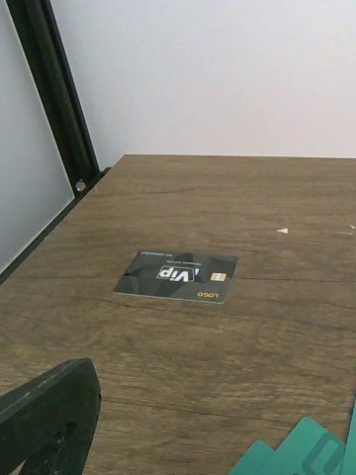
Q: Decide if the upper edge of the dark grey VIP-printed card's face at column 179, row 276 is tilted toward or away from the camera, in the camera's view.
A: away from the camera
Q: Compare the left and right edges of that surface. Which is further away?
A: the left edge
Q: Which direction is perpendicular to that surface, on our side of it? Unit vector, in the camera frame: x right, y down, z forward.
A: [-0.15, -0.82, -0.55]
